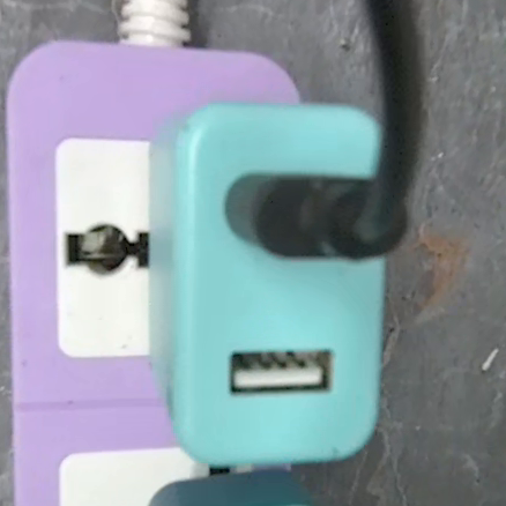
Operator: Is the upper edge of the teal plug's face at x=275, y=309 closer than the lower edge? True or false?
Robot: true
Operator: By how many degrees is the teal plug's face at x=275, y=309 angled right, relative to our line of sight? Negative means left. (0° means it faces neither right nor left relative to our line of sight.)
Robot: 11
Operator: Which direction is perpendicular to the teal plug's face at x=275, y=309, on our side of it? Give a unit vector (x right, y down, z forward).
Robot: (0.16, 0.11, -0.98)
